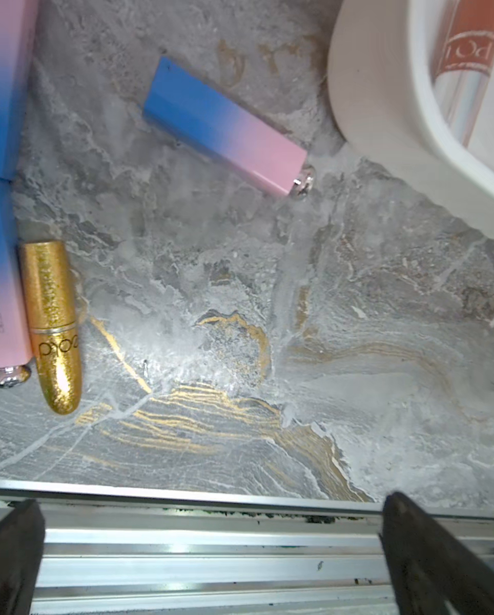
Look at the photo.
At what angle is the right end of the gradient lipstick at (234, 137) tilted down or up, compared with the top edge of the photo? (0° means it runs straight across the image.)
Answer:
down by 33 degrees
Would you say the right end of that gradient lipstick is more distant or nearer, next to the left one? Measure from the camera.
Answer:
more distant
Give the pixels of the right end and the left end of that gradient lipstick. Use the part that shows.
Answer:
(310, 186) and (151, 84)
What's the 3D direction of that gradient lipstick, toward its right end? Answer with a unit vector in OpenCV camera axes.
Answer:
x=0.84, y=0.36, z=0.41
